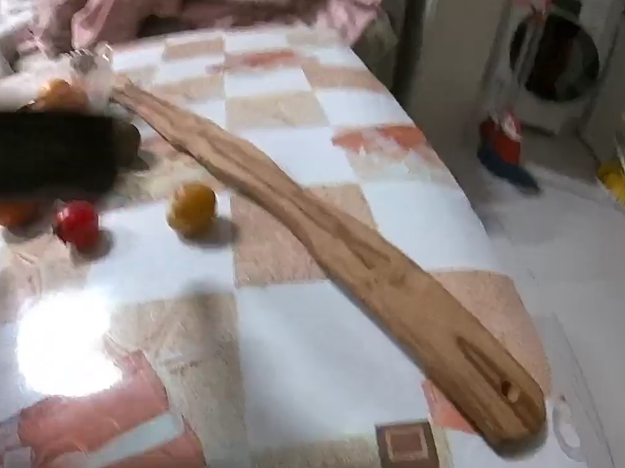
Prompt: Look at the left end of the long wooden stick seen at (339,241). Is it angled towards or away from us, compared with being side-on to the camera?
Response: Away.

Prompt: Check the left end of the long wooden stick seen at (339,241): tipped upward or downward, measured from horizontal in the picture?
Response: Up.

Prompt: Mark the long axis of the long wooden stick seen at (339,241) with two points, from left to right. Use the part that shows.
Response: (117,86) and (533,435)

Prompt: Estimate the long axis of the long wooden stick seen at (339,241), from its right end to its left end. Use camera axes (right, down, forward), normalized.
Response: [-0.64, -0.55, 0.53]

